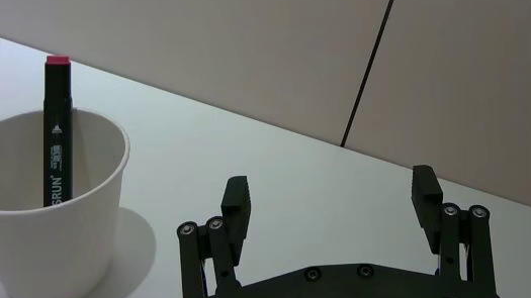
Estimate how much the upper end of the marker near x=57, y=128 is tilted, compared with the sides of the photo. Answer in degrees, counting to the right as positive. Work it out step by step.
Ends: upper x=59, y=56; lower x=56, y=203
Result: 1
